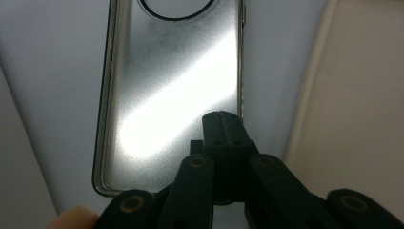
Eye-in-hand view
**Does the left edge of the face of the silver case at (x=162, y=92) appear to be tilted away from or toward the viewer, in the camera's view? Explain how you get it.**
Normal (right, down, forward): x=-0.10, y=-0.16, z=-0.98
Result: Away

